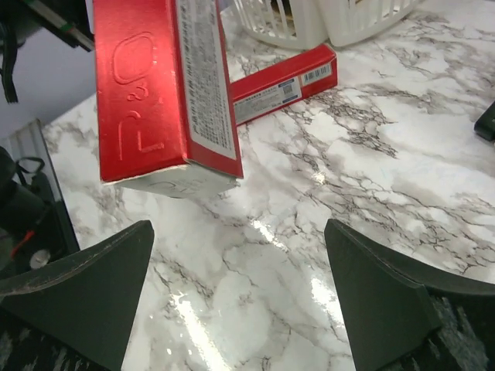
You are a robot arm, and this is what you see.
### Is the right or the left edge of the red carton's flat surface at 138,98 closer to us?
the right edge

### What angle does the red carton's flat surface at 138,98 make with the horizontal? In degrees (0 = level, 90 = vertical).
24 degrees

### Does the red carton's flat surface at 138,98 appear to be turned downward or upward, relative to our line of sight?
upward

